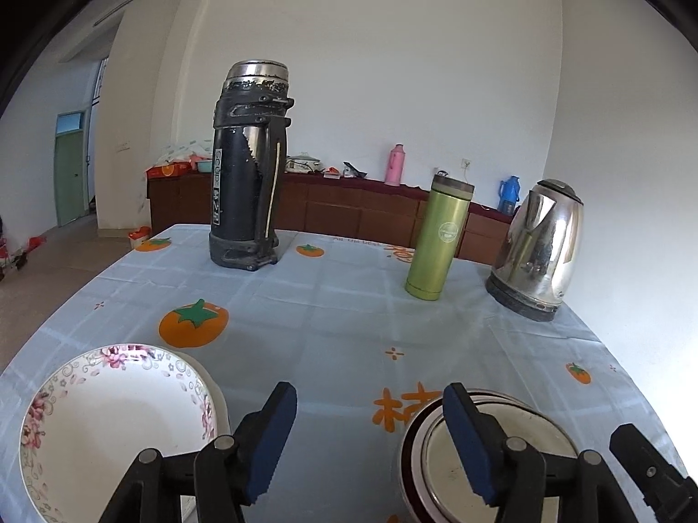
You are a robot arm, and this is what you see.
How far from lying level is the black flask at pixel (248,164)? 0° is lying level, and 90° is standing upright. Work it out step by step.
Ends: lower (242,271); upper (267,60)
Axis, upper to lower (right, down, forward): x=-0.15, y=0.93, z=0.35
Up: x=0.14, y=-0.91, z=-0.38
Result: 88 deg.
